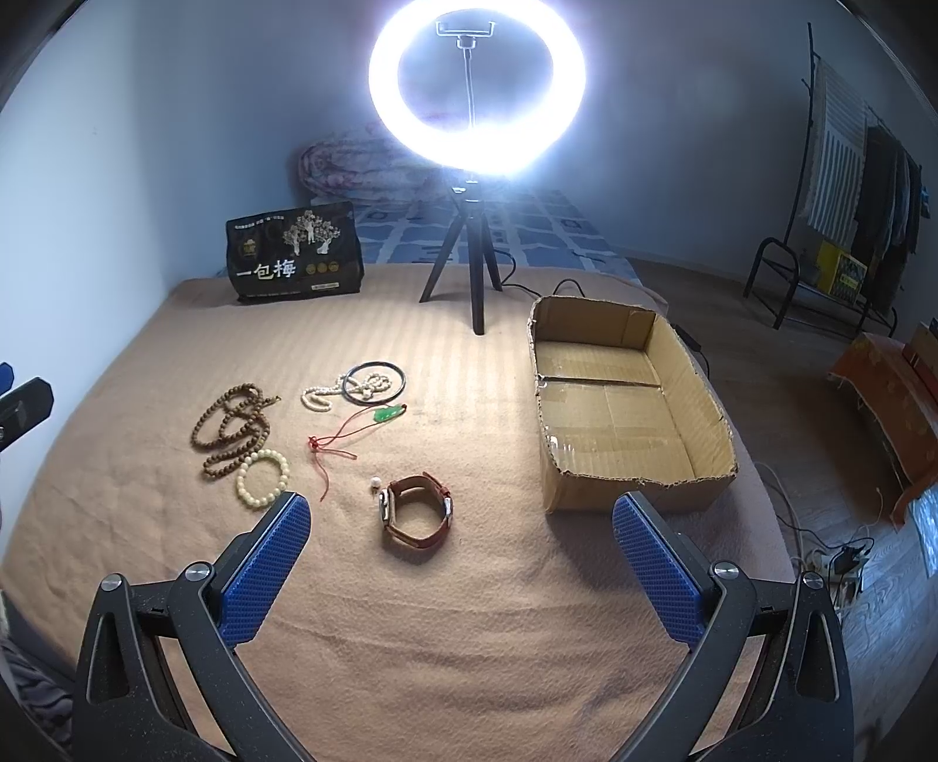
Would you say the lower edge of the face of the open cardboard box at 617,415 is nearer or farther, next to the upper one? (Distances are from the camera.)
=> nearer
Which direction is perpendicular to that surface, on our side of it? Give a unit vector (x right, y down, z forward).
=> (0.02, -0.76, -0.65)
